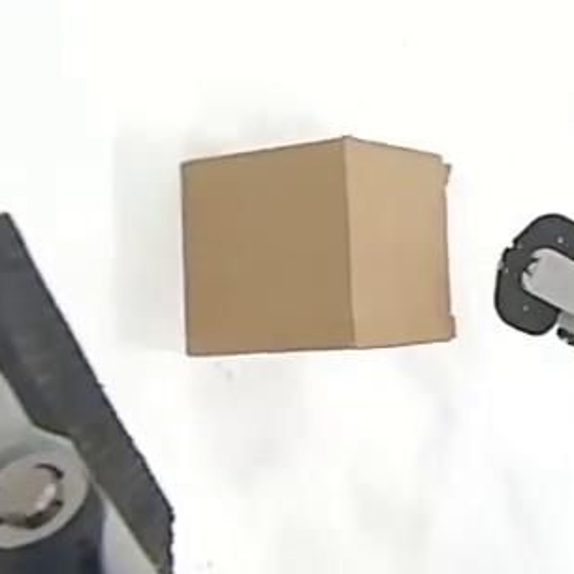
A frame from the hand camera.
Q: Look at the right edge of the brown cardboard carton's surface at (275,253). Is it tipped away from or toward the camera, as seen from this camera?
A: toward the camera
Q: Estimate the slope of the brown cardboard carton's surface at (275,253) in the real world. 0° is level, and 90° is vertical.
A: 90°
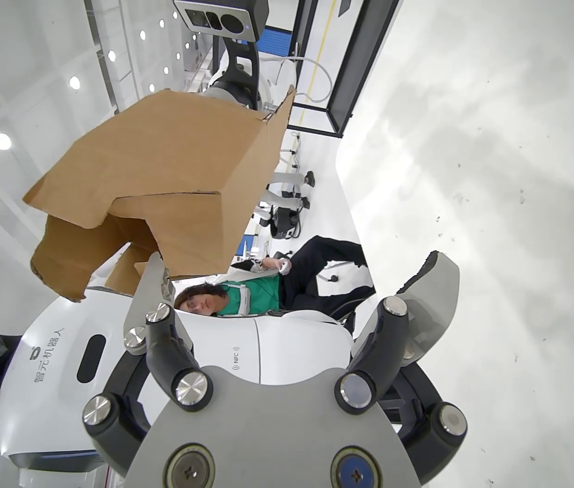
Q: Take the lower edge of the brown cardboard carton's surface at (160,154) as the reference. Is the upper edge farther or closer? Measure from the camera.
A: farther
